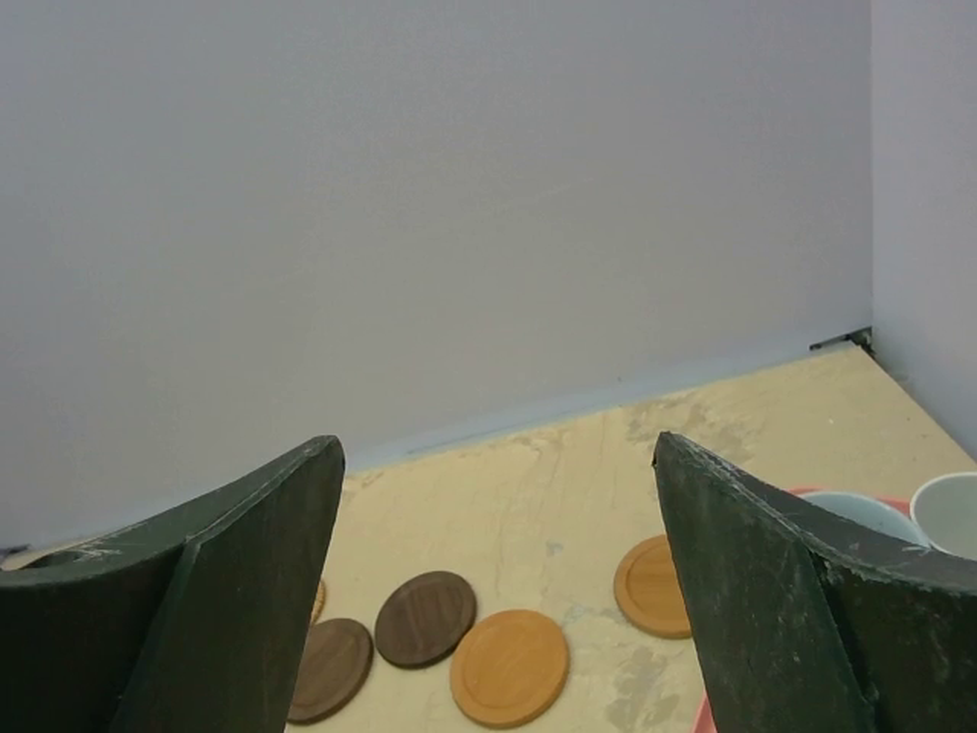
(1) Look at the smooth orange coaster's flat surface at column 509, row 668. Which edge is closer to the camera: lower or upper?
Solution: The lower edge
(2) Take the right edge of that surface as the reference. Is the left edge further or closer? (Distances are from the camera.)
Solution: Further
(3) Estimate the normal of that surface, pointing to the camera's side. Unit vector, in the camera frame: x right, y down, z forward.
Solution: (-0.33, -0.81, -0.48)
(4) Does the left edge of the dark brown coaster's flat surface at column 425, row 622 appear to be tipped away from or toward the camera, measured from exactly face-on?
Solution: Away from the camera
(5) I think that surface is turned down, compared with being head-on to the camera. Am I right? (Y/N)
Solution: N
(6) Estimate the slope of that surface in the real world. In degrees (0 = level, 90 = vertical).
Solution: 1 deg
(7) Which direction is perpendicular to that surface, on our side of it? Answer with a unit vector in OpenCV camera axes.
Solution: (-0.34, -0.81, -0.47)
